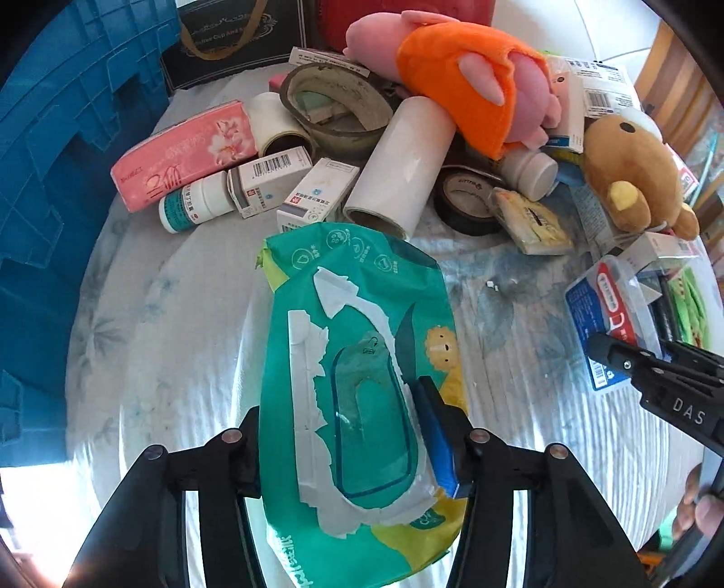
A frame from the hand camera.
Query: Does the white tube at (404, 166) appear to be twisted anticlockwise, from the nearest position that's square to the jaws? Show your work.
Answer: Ends: upper (434, 101); lower (375, 232)
Axis, lower to upper (right, down, forward): x=0.39, y=-0.92, z=0.09
Fingers: x=-0.03, y=-0.21, z=0.98
Result: Nope
